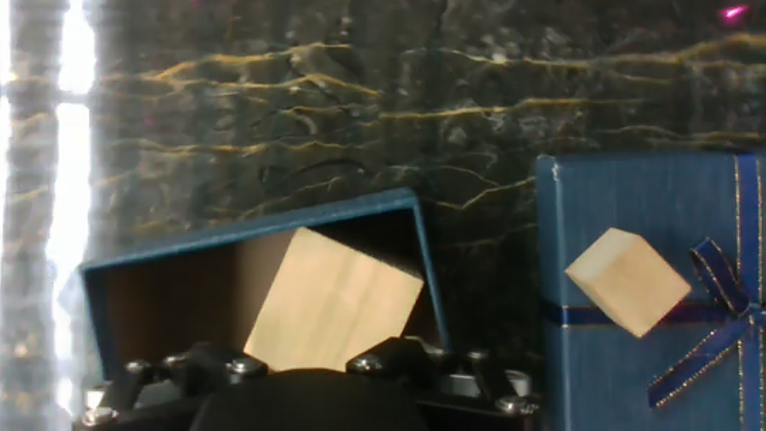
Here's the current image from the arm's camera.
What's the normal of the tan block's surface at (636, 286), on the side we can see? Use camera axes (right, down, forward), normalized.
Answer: (0.01, 0.06, -1.00)
